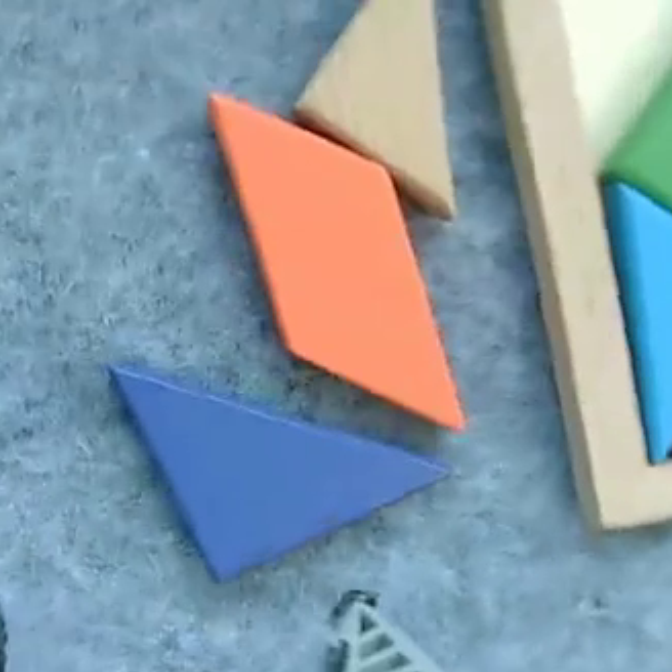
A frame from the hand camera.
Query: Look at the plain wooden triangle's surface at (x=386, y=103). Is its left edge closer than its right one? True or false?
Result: True
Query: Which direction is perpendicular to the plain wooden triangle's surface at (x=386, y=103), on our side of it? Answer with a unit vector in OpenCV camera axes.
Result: [0.17, -0.01, -0.99]
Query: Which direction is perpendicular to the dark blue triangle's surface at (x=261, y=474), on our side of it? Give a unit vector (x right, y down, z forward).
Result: [0.19, -0.03, -0.98]
